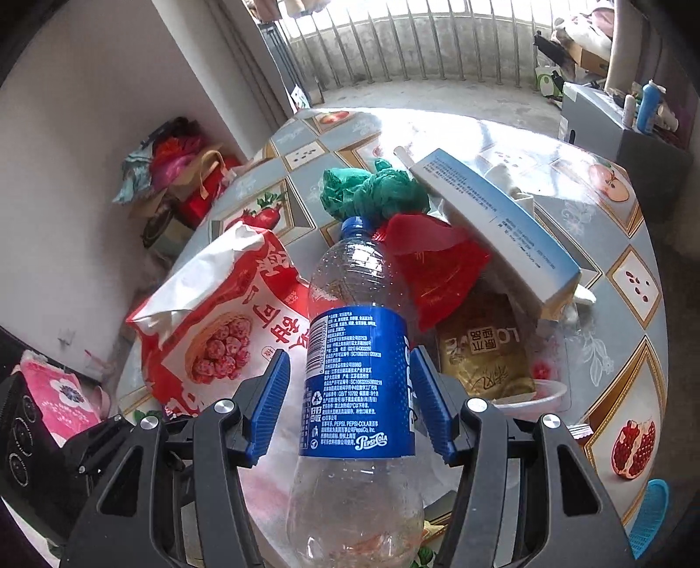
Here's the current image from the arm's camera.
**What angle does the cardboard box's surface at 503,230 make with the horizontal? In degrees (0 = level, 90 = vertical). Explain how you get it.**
Normal (right, down, forward): x=-0.43, y=-0.46, z=-0.78
Up: x=-0.28, y=-0.51, z=-0.82
Result: 9 degrees

